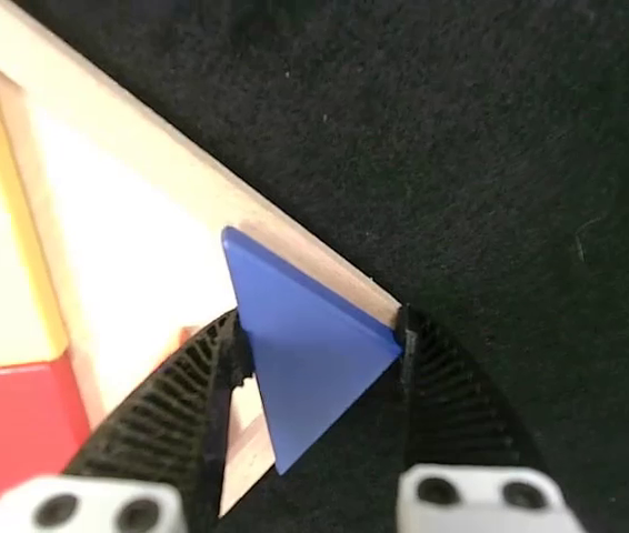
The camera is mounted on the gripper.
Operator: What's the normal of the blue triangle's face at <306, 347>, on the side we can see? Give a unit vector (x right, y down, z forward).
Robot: (0.01, 0.42, -0.91)
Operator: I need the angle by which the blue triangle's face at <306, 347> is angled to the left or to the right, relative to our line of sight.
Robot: 0°
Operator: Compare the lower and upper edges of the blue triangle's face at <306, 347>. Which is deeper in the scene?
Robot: Lower
